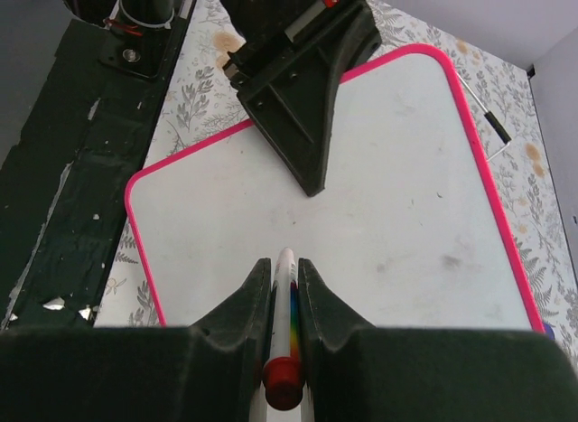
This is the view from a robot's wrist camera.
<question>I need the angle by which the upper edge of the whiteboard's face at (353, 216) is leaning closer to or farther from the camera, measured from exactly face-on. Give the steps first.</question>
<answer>Normal (right, down, forward): x=-0.33, y=0.04, z=-0.94
Result: Closer by 3 degrees.</answer>
